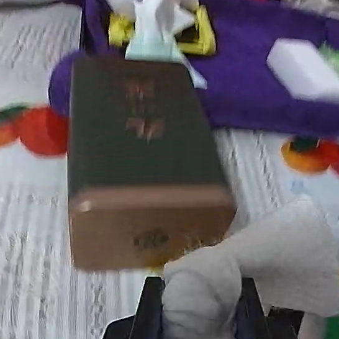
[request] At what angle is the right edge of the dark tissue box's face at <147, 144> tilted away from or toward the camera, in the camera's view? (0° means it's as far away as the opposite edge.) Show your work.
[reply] Normal (right, down, forward): (0.17, -0.65, -0.74)
Result: 10° away
